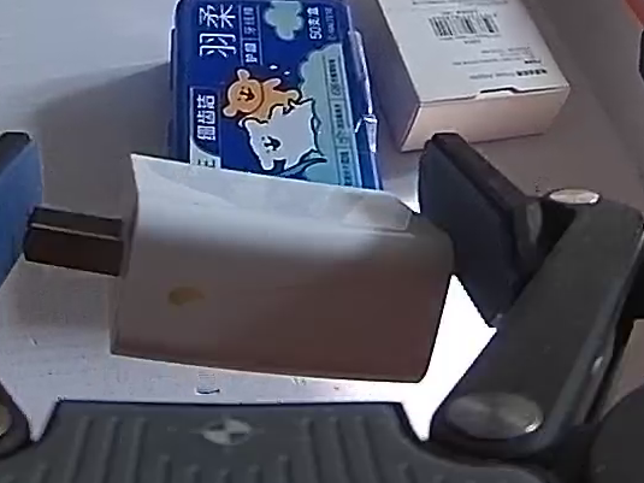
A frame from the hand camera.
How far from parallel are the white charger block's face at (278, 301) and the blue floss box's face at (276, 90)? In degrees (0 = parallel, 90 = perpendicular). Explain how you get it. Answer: Normal (right, down, forward): x=0.09, y=0.46, z=-0.89
Other normal: x=0.15, y=-0.50, z=-0.86
Result: 57°.
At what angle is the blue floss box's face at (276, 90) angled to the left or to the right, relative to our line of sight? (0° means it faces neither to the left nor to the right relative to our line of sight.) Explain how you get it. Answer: Normal (right, down, forward): x=0.15, y=-0.50, z=-0.86
Result: 8° right.
